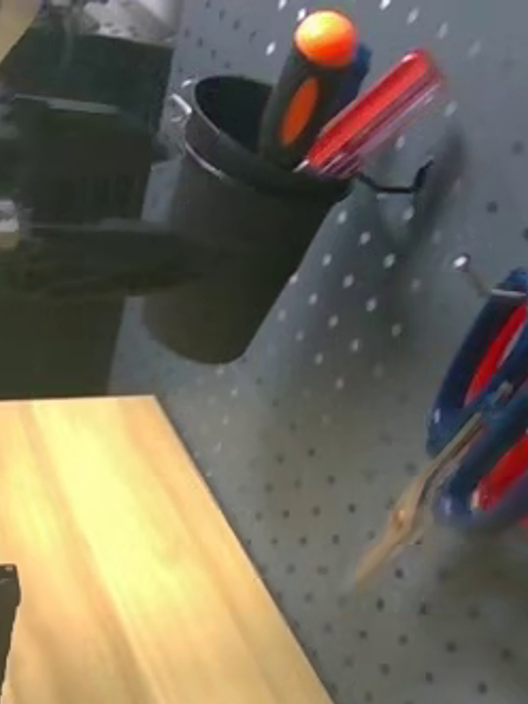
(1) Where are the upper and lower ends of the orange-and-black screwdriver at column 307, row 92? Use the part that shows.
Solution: column 343, row 15 and column 275, row 163
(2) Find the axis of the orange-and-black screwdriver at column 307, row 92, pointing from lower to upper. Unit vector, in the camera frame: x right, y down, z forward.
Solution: x=0.33, y=-0.54, z=-0.78
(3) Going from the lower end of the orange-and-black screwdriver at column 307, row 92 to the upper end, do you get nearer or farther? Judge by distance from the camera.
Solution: nearer
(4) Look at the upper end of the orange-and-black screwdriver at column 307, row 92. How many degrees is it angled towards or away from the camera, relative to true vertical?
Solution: towards the camera by 25 deg
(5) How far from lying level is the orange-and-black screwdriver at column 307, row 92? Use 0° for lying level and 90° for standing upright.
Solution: 64 deg
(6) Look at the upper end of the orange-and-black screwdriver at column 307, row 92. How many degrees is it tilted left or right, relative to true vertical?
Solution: right by 9 deg
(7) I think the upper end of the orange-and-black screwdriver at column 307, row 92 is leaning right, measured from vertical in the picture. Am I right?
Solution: yes
